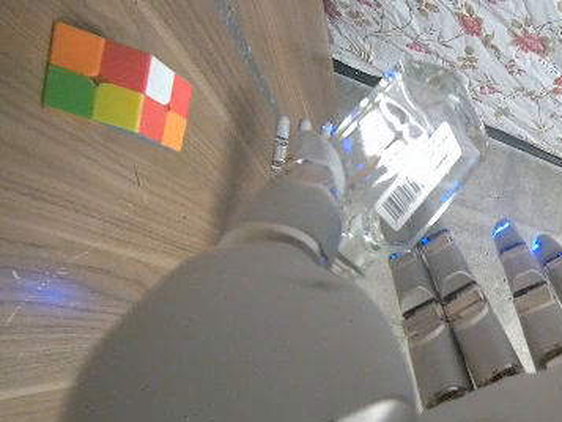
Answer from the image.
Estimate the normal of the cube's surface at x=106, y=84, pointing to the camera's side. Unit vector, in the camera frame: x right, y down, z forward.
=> x=-0.28, y=-0.08, z=-0.96
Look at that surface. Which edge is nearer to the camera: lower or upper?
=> Lower.
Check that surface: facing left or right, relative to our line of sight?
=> Left.
